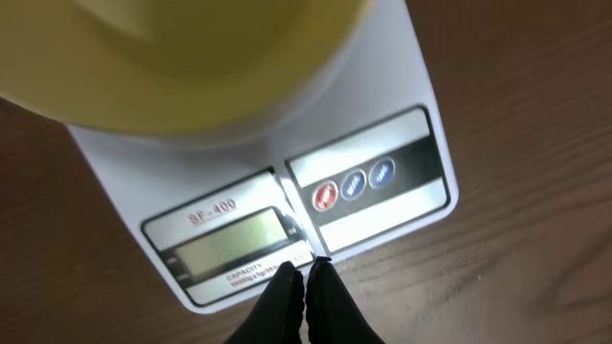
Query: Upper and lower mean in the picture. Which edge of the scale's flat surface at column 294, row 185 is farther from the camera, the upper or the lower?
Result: the lower edge
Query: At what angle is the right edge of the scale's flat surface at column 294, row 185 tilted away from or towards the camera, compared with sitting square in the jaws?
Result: 6° away from the camera
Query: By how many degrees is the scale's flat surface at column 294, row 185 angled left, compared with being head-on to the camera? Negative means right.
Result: -4
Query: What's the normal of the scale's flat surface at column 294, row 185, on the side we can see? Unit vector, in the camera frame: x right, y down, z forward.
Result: [0.09, 0.30, -0.95]
